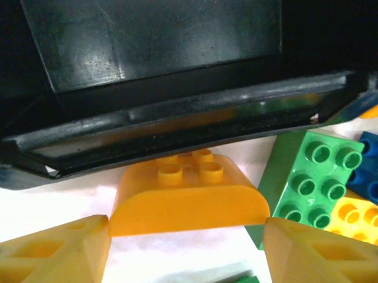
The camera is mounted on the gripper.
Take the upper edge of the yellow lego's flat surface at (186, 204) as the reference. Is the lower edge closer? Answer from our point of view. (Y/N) N
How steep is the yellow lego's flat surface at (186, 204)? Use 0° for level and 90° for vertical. 4 degrees.
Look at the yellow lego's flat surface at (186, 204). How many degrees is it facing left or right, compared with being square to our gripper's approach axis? 7 degrees right.
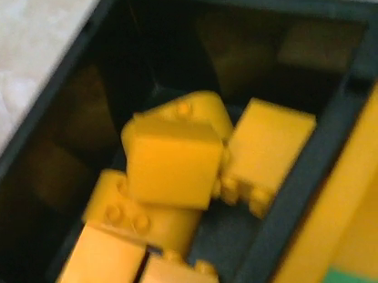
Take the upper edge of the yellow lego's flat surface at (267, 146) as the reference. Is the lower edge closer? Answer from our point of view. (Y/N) Y
